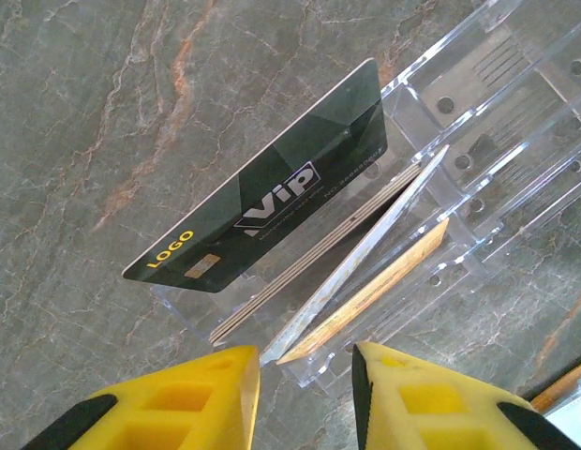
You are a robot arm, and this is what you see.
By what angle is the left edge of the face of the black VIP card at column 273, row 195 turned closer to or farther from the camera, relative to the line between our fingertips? 35 degrees closer to the camera.
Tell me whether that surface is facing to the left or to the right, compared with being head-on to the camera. To the right.
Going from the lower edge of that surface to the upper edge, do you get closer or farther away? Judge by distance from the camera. Closer.
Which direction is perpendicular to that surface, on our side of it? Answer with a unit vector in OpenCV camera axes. (0.57, 0.73, -0.38)
